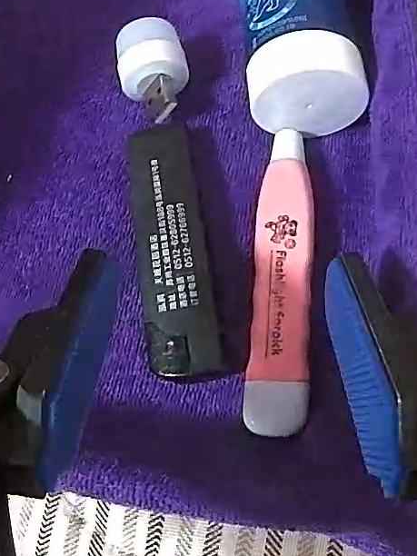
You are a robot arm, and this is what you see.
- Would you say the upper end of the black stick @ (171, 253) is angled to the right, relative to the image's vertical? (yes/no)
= No
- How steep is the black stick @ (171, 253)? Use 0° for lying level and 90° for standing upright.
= 1 degree
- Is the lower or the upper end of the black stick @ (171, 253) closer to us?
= Lower
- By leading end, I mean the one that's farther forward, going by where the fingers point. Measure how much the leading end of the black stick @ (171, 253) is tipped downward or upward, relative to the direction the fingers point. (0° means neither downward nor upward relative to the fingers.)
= 40 degrees up
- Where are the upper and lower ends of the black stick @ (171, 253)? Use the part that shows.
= (154, 125) and (191, 380)
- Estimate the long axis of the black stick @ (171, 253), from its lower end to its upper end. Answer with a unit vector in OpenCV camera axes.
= (-0.16, -0.93, 0.33)
